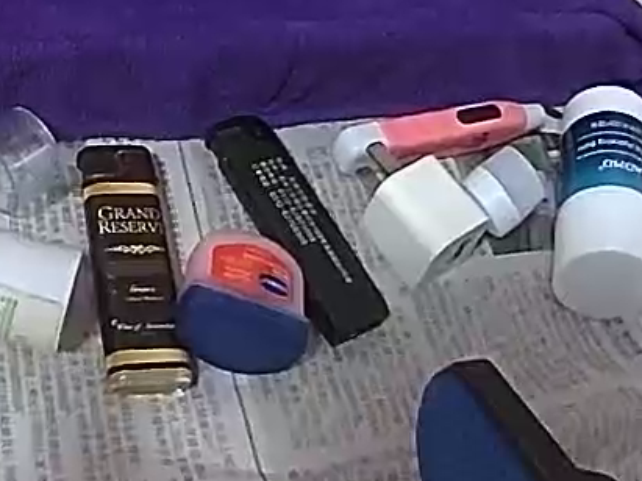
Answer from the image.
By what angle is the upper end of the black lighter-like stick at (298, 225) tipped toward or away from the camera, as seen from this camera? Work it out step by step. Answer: Ends: upper (226, 118); lower (368, 334)
Axis, lower to upper (right, down, forward): [-0.53, -0.78, 0.33]
Result: 21° away from the camera
